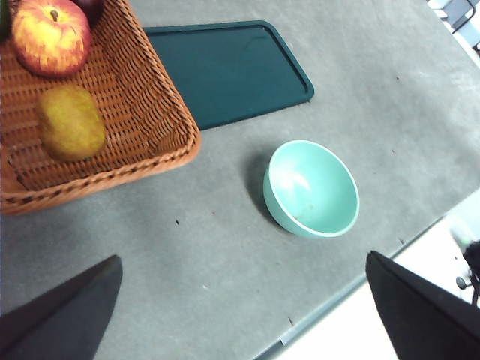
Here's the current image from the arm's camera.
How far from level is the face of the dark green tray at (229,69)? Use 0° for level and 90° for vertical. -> 0°.
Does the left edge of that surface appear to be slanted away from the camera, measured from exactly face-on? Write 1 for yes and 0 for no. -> 0
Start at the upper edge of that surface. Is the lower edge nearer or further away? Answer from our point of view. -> Nearer.
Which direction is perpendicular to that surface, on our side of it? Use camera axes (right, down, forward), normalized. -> (0.39, -0.45, -0.81)
